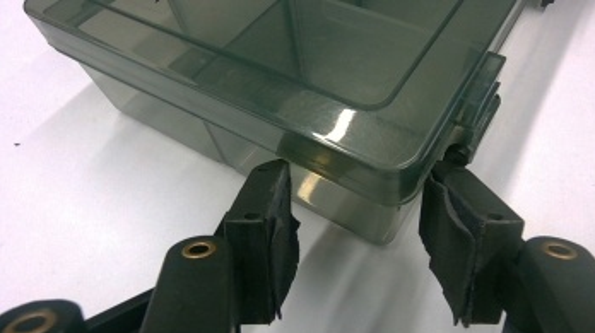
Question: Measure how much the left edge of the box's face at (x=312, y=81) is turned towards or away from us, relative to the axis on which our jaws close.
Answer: 3° away

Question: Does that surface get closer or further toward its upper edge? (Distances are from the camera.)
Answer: further

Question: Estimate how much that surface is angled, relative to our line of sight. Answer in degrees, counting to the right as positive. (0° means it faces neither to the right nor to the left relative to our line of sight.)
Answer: -9

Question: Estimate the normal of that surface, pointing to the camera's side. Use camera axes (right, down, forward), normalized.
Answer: x=-0.14, y=-0.60, z=-0.79

